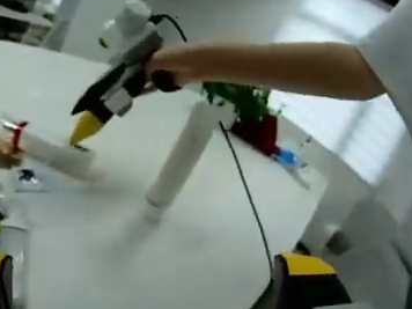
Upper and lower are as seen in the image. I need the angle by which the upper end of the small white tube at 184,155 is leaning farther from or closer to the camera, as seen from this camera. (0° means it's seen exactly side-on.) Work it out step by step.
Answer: Ends: upper 212,102; lower 154,207
Axis, lower to upper (right, down, forward): [0.48, -0.83, -0.29]
Result: Closer to the camera by 21 degrees
